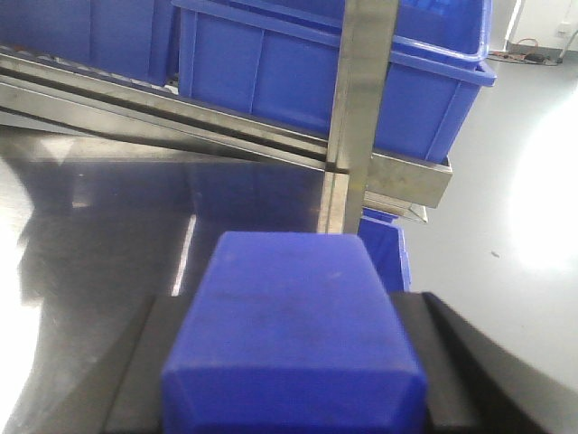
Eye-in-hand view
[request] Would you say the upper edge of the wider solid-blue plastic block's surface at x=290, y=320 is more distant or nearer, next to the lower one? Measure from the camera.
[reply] More distant.
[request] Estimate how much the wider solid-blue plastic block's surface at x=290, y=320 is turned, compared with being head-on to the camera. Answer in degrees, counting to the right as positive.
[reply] -1
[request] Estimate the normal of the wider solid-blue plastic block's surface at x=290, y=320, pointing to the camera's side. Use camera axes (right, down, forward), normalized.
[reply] (-0.01, -0.92, -0.39)
